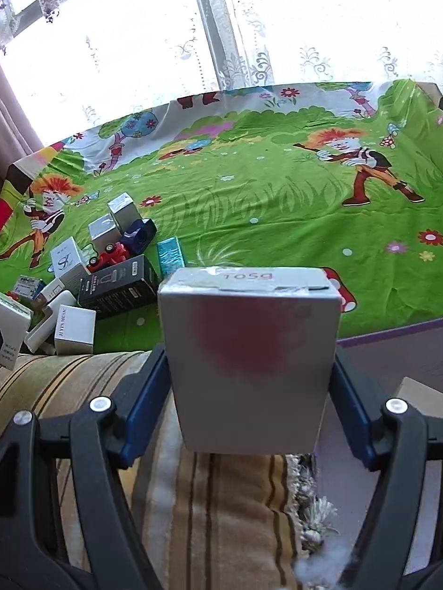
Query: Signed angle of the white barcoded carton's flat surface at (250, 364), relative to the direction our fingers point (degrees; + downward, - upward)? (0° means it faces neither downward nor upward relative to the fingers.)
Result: 3
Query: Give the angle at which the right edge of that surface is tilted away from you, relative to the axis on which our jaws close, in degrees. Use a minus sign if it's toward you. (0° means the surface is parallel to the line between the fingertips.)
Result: -2
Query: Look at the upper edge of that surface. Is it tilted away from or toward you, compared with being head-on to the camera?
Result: Toward me.
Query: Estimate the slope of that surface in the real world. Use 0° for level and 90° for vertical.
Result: 59 degrees.
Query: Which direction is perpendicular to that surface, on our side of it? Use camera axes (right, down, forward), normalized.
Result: x=-0.12, y=0.38, z=-0.92
